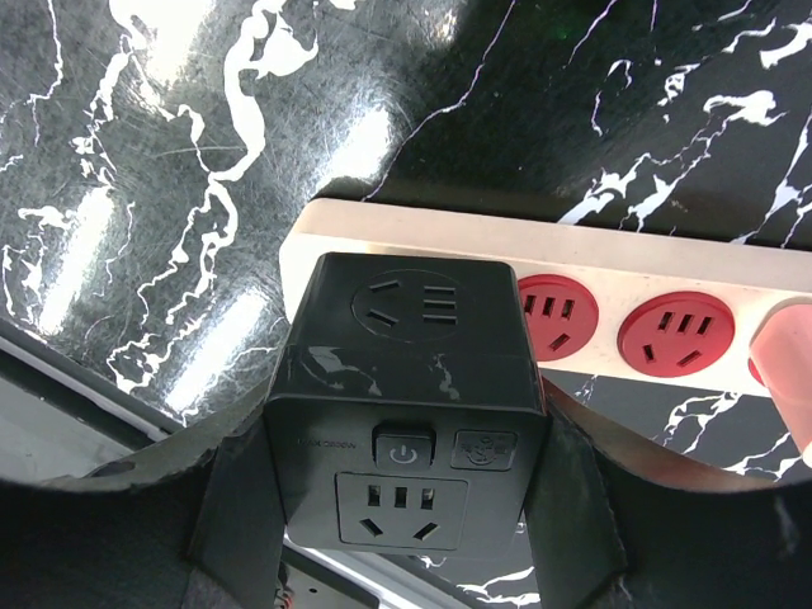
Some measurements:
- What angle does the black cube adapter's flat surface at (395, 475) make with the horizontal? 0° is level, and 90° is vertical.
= 6°
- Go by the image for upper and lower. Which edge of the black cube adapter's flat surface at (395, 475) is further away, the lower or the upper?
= the lower edge
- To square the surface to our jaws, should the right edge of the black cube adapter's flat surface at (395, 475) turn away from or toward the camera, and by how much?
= turn it away from the camera by 2°
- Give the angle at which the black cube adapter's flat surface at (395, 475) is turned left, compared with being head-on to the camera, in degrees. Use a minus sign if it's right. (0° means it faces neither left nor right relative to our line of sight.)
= 5
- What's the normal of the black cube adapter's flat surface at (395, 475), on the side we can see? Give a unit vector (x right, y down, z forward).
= [-0.05, 0.50, -0.86]
